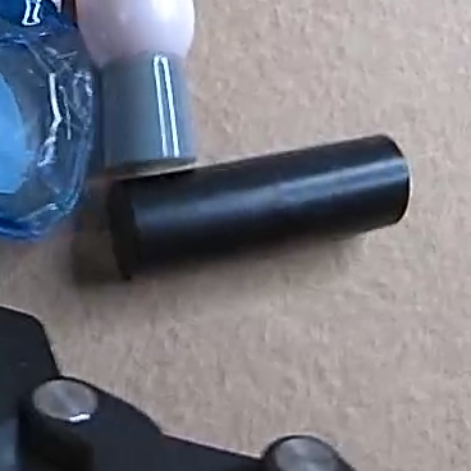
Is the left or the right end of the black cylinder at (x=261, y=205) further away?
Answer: right
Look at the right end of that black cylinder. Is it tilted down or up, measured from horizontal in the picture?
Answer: up
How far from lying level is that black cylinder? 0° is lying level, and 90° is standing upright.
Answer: 0°
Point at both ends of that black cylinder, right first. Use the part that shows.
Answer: (x=409, y=175) and (x=110, y=230)
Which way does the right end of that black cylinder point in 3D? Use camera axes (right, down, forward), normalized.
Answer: (0.92, -0.14, 0.37)
